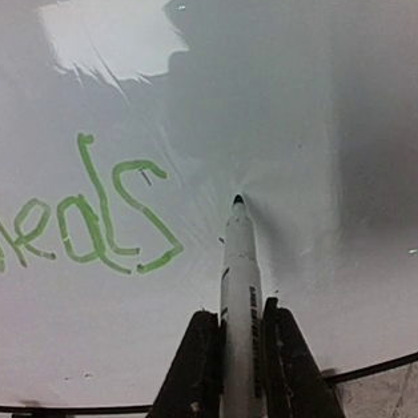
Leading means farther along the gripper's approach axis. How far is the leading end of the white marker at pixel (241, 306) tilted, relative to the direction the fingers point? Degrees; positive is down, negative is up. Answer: 18
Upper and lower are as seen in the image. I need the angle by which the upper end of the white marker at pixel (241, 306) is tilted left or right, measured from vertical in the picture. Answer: left by 1 degree
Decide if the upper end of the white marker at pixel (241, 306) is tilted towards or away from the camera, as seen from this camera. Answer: away from the camera
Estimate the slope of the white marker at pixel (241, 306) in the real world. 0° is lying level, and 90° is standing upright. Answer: 42 degrees
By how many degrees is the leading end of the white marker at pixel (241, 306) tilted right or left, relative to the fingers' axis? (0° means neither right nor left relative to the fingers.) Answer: 0 degrees
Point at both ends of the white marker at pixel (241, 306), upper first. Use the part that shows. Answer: (239, 196) and (243, 417)
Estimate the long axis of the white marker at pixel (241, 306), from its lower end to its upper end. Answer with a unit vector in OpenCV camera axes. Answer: [0.06, -0.37, 0.93]
